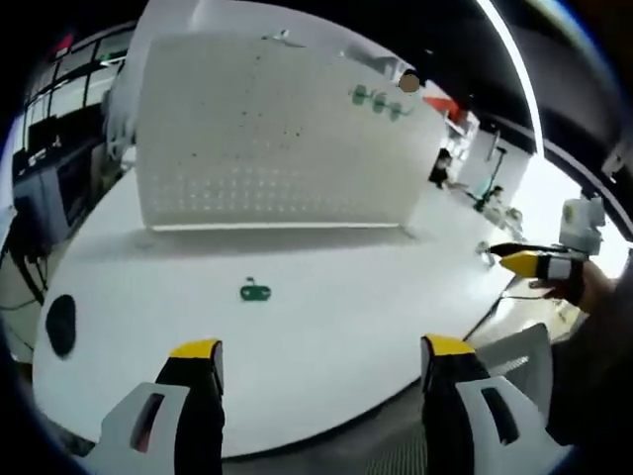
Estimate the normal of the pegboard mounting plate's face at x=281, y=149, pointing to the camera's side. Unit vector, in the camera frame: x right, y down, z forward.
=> (0.39, 0.58, -0.71)
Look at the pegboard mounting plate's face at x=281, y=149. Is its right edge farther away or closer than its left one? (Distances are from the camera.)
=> farther away
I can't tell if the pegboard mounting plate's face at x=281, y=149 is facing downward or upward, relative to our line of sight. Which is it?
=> downward
